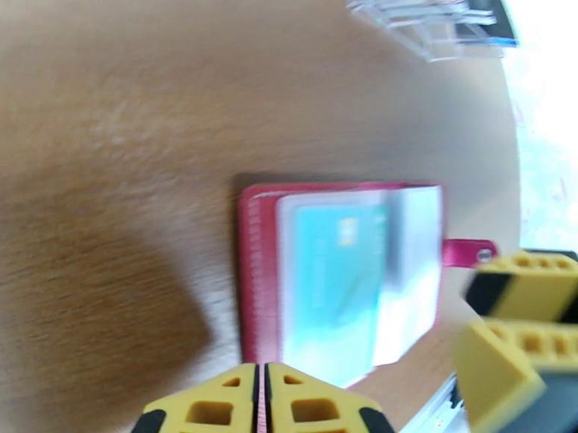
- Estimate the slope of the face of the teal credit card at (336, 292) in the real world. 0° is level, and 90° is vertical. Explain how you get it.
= Normal (right, down, forward): [0.58, 0.05, -0.81]
Up: [0.61, 0.06, -0.79]
Result: 2°
